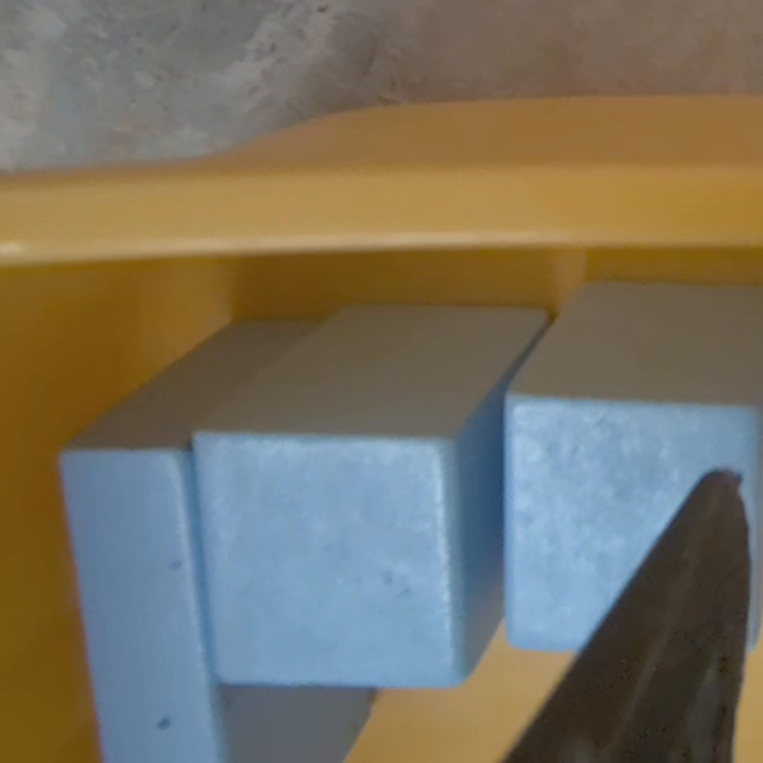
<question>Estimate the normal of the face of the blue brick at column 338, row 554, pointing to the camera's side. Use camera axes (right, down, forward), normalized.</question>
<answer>[-0.45, 0.46, -0.76]</answer>
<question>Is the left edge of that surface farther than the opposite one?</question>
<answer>Yep</answer>
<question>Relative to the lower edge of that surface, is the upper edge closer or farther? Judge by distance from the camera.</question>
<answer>Closer</answer>
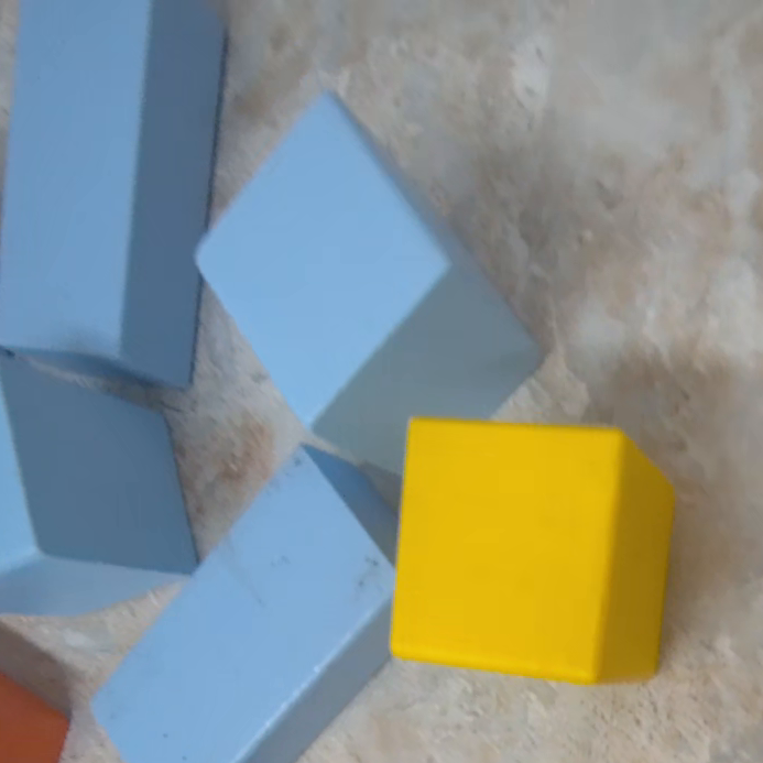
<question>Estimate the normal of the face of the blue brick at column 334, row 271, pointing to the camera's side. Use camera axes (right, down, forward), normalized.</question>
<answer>[-0.57, -0.26, -0.78]</answer>
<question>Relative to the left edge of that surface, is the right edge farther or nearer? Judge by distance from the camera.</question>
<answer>Nearer</answer>
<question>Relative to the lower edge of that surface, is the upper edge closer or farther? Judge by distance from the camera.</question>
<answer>Farther</answer>
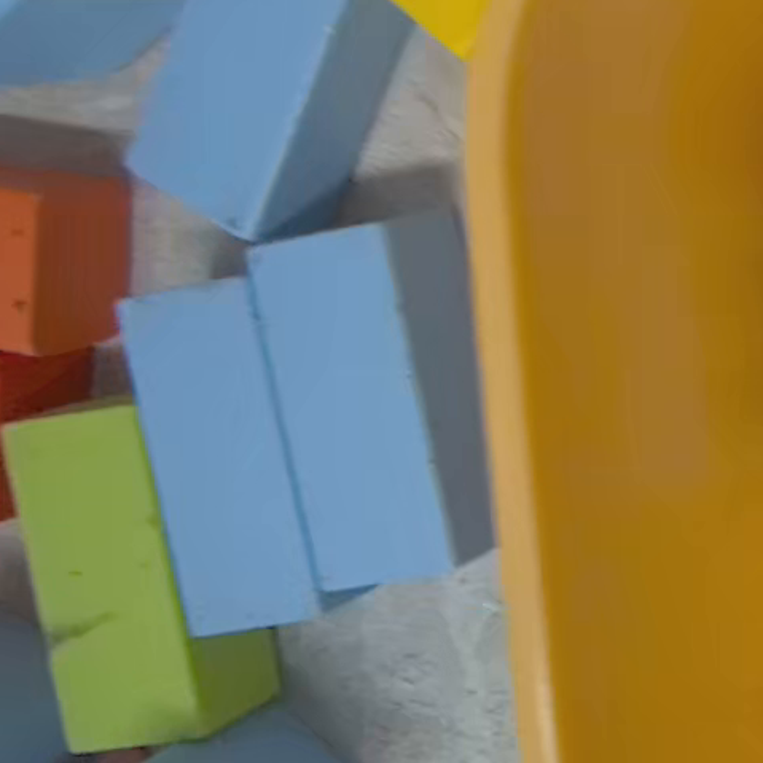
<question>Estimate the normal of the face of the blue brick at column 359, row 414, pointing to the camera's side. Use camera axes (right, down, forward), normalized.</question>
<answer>[-0.73, 0.24, -0.64]</answer>
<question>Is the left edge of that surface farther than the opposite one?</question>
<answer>Yep</answer>
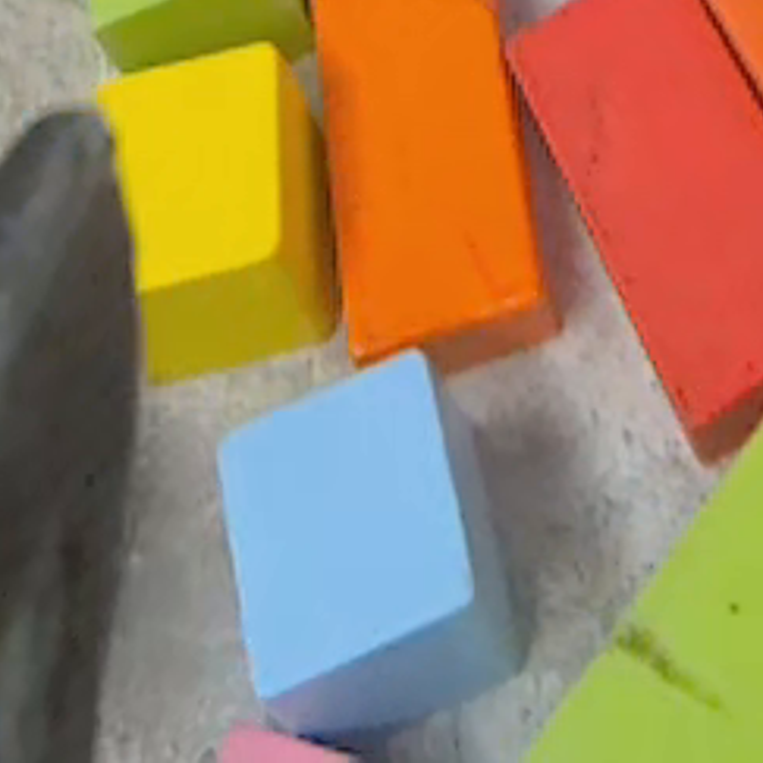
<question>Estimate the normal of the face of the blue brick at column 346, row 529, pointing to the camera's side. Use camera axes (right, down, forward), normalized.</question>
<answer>[-0.27, -0.33, -0.90]</answer>
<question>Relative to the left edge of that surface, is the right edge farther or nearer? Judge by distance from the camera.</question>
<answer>Nearer</answer>
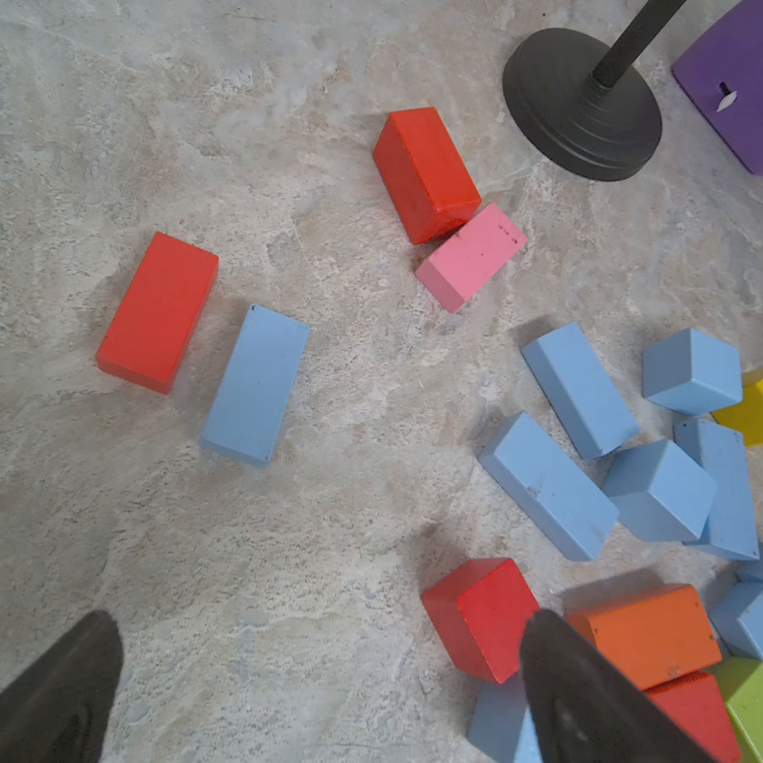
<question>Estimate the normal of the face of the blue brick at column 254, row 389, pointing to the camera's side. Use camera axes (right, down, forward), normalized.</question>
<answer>[0.32, -0.31, -0.89]</answer>
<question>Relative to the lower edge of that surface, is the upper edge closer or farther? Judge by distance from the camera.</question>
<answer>Farther</answer>
